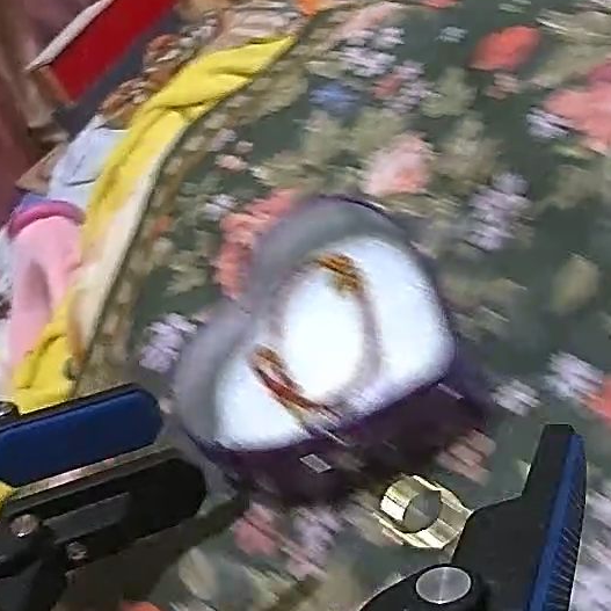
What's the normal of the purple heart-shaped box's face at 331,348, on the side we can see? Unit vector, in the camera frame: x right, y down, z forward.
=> (-0.51, -0.61, -0.60)
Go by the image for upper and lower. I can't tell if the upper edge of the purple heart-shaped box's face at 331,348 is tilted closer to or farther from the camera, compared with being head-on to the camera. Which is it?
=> Farther.
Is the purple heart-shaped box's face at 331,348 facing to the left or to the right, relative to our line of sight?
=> Left.
